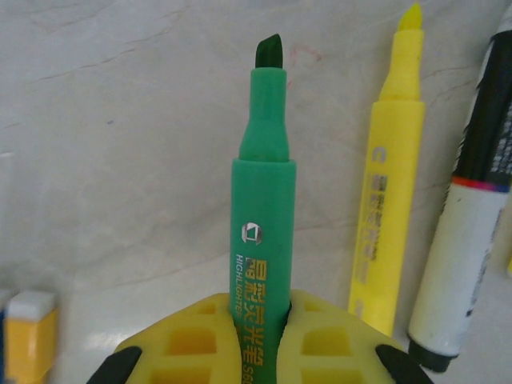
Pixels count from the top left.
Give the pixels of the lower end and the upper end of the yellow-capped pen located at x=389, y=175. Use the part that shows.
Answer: x=367, y=329 and x=413, y=4
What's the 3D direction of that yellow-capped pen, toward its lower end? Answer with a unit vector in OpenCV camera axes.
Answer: x=-0.06, y=0.98, z=0.19
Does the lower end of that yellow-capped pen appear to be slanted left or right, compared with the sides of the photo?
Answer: Left
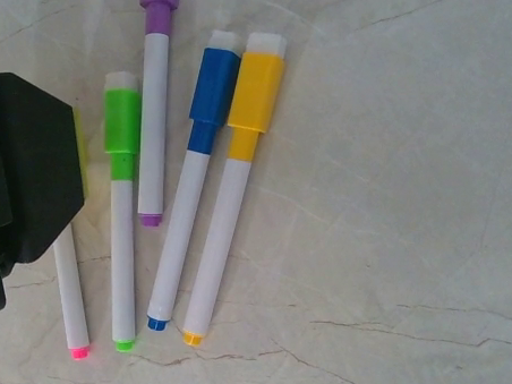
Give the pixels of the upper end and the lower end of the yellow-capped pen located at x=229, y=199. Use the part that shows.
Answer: x=271, y=33 and x=191, y=344
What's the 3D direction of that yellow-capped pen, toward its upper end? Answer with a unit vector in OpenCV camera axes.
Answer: x=0.25, y=-0.96, z=-0.09
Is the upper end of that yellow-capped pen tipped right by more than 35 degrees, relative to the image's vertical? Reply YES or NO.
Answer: NO
